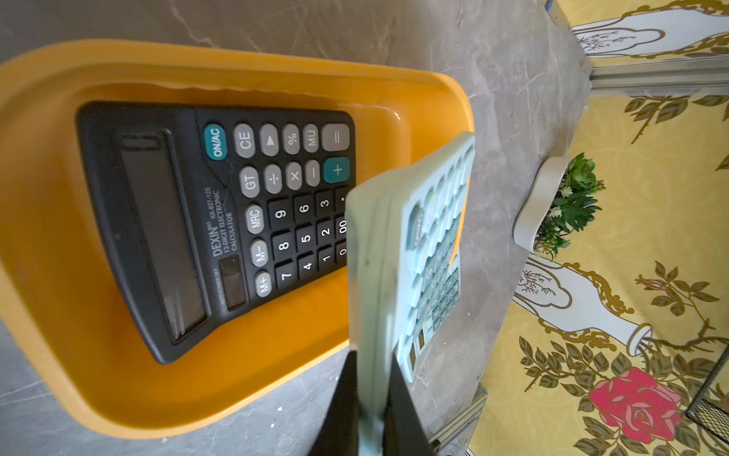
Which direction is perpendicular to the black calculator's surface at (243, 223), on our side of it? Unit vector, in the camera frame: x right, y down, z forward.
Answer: [0.69, 0.29, -0.66]
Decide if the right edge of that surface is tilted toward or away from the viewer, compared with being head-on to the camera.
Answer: away from the viewer
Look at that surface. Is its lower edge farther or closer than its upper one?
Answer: farther
